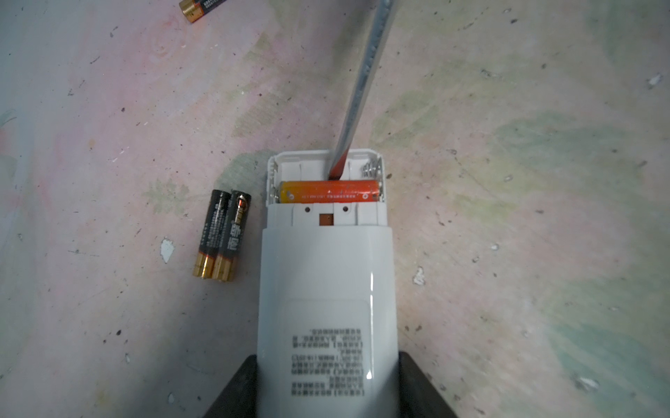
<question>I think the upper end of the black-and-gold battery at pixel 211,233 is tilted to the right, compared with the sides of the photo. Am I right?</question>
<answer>yes</answer>
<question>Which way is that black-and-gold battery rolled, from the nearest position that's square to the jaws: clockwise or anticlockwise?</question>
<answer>clockwise</answer>
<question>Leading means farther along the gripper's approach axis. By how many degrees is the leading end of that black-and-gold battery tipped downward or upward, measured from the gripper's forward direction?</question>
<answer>upward by 56°</answer>
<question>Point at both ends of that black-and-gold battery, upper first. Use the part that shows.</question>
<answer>220,190 and 202,277</answer>
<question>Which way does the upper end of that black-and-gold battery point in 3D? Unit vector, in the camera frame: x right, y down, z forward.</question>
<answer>x=0.15, y=-0.97, z=0.21</answer>
